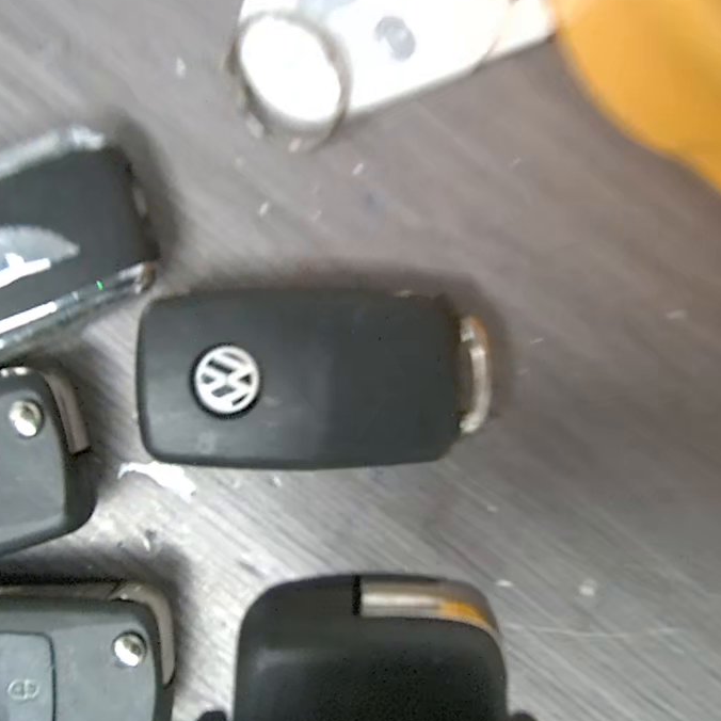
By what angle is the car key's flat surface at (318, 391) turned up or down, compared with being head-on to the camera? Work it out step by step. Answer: Normal (right, down, forward): (0.00, 0.11, -0.99)
Result: 9° down
